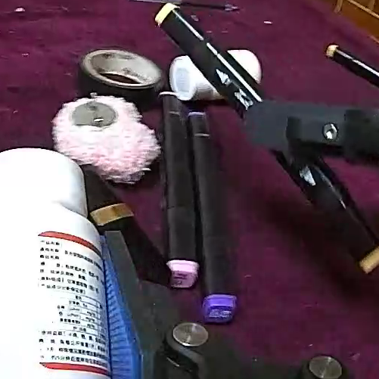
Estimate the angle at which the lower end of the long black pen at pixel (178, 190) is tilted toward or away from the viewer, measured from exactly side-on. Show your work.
Ends: lower (181, 288); upper (170, 92)
Axis, upper to lower (right, down, forward): [0.06, 0.70, -0.71]
Result: Toward by 48°

